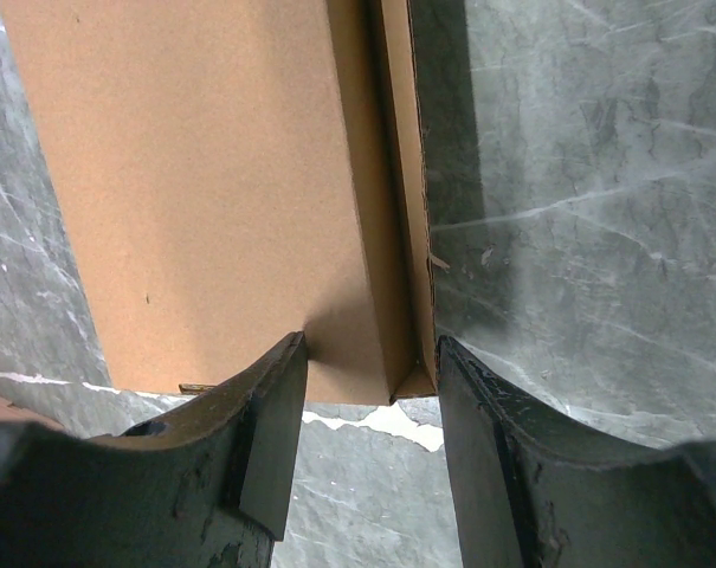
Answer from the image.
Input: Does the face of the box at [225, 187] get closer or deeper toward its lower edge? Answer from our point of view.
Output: deeper
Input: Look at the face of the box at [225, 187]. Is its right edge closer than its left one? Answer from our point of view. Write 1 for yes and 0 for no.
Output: 1
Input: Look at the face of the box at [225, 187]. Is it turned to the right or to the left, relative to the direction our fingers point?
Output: to the left
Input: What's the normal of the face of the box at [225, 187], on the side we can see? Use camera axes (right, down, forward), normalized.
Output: x=-0.43, y=0.27, z=-0.86
